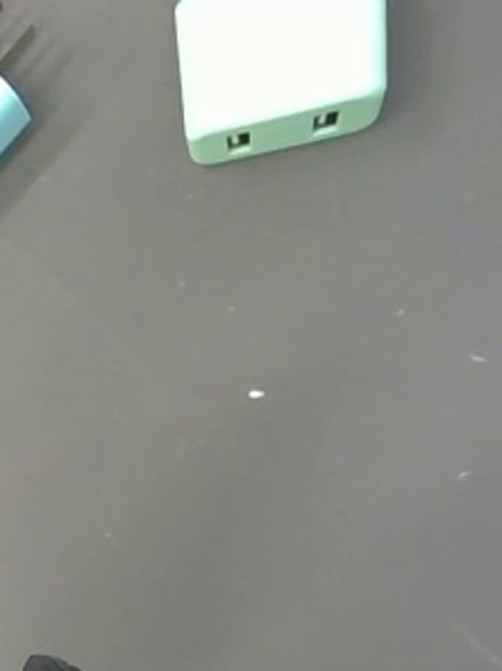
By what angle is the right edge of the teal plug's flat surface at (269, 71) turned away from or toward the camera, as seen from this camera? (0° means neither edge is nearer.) Toward the camera by 3 degrees.
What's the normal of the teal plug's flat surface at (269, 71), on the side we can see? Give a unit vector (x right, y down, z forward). x=-0.03, y=-0.05, z=-1.00
